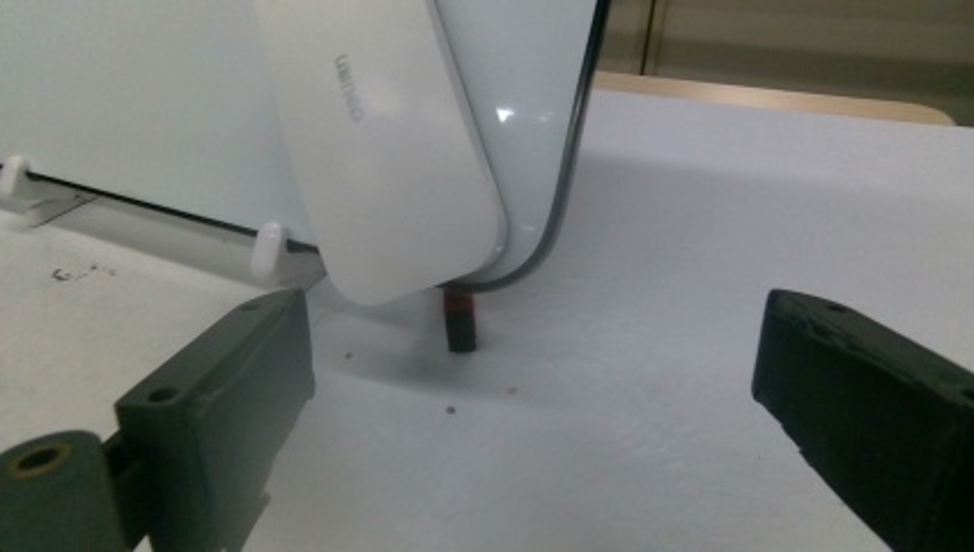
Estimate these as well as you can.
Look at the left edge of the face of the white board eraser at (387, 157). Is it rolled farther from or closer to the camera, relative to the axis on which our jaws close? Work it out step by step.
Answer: Normal (right, down, forward): [-0.24, 0.02, -0.97]
Line between the fingertips: [1.00, 0.01, 0.01]
Result: farther
